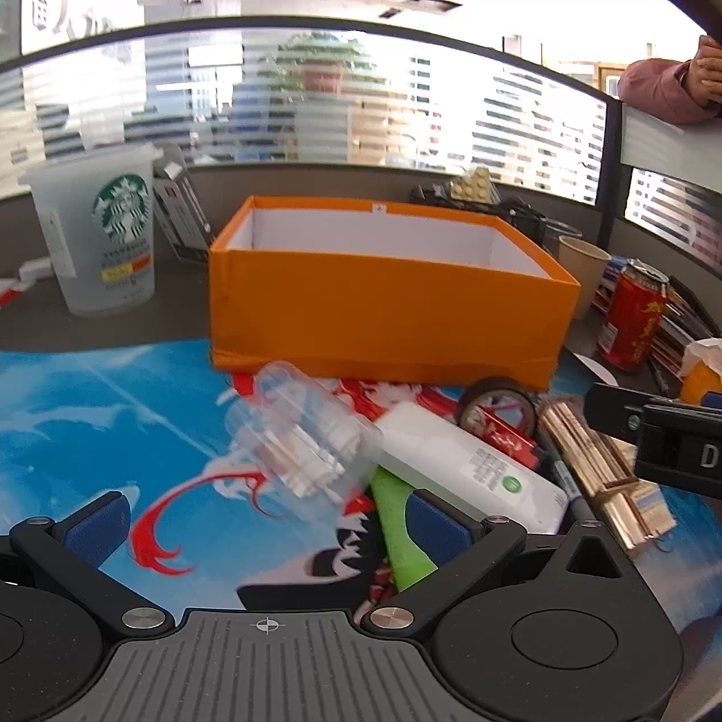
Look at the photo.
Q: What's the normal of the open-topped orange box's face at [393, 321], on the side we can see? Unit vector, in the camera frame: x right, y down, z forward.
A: [0.06, 0.54, -0.84]
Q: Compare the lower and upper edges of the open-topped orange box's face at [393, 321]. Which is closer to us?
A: The upper edge.
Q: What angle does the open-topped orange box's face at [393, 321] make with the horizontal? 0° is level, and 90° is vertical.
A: 90 deg.
